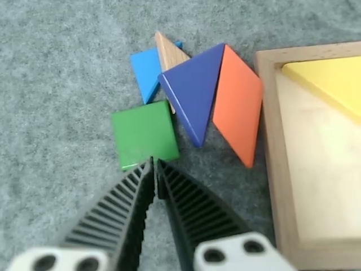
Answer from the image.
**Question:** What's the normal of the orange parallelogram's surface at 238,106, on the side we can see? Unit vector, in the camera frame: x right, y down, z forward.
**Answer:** (-0.09, -0.20, -0.98)

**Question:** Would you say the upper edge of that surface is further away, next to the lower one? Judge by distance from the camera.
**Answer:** yes

